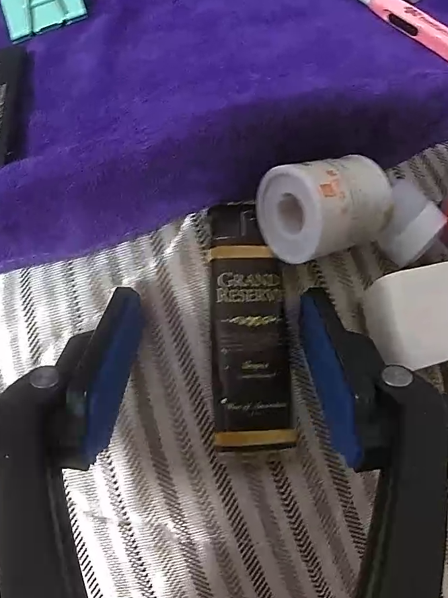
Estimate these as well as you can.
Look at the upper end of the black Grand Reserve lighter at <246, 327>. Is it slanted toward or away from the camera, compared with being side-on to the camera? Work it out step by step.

Ends: upper <237, 203>; lower <255, 450>
Axis, lower to upper (right, down, forward): [-0.06, -0.97, 0.26]
Result: away from the camera

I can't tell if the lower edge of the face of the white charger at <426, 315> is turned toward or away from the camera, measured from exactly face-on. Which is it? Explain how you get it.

Normal (right, down, forward): [-0.02, -0.27, -0.96]
Result: toward the camera

